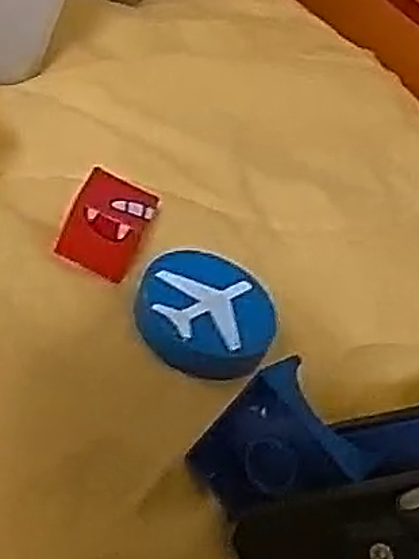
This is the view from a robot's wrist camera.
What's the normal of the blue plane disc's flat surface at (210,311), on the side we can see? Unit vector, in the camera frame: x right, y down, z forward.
x=0.34, y=-0.67, z=-0.66
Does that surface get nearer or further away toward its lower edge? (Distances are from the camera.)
nearer
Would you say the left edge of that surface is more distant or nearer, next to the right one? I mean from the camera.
nearer
